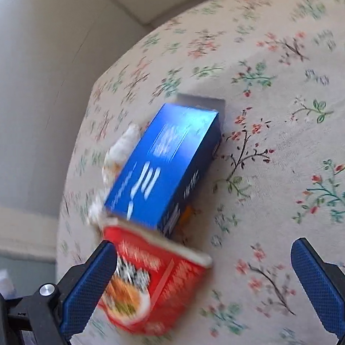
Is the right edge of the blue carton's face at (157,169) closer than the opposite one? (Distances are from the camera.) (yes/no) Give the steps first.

Normal (right, down, forward): (-0.37, -0.46, -0.81)
Result: Yes.

